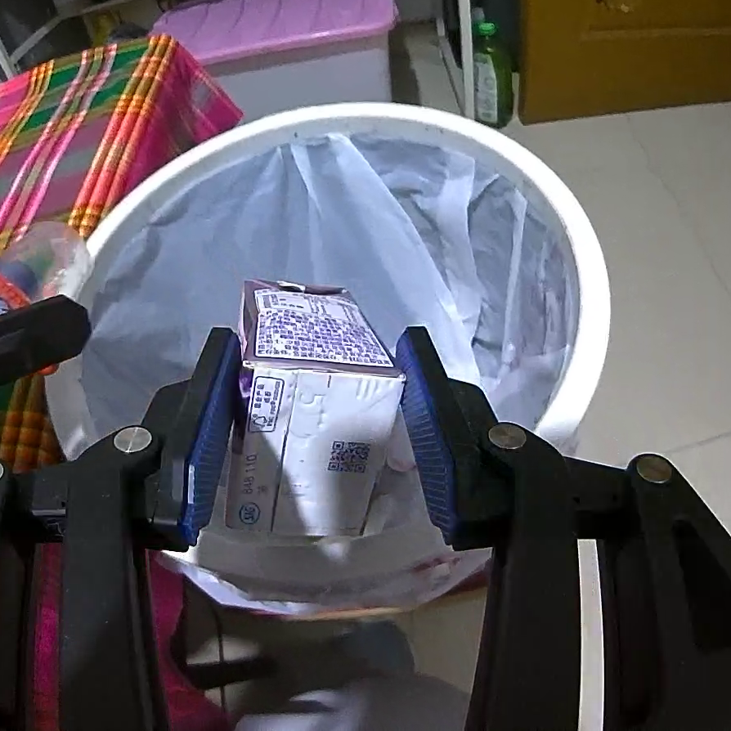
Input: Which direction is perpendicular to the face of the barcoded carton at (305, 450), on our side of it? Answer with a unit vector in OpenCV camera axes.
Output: x=0.19, y=0.41, z=-0.89
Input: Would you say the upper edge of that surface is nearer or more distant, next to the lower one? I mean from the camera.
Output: nearer
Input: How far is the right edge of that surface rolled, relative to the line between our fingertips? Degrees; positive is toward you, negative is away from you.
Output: -5
